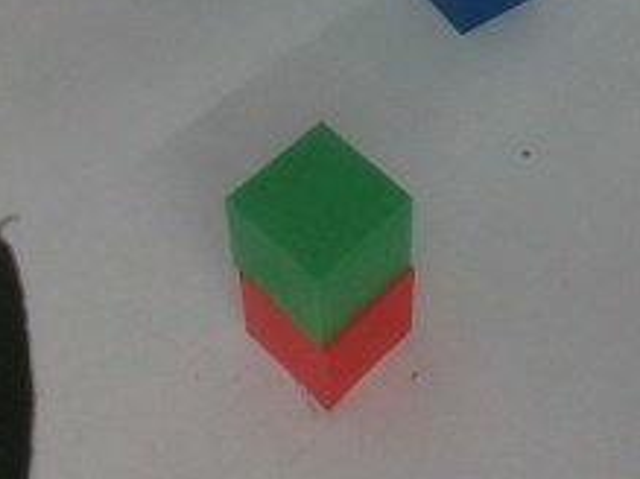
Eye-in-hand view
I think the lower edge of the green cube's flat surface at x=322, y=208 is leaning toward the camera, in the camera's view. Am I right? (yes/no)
Yes.
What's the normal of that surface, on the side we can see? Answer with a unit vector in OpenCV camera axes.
[-0.04, -0.46, -0.89]
